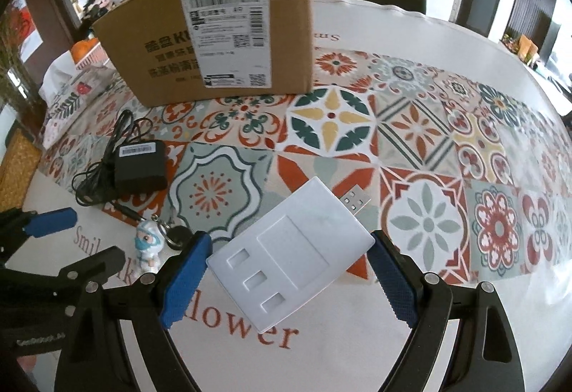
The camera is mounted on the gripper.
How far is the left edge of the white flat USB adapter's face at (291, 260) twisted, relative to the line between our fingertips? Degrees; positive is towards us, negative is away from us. -4
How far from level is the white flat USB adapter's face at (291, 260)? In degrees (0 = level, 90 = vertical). 5°
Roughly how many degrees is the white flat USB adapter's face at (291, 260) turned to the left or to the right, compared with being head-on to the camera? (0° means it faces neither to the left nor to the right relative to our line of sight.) left by 3°
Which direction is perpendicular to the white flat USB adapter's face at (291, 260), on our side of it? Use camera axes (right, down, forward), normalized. (-0.07, -0.32, -0.95)
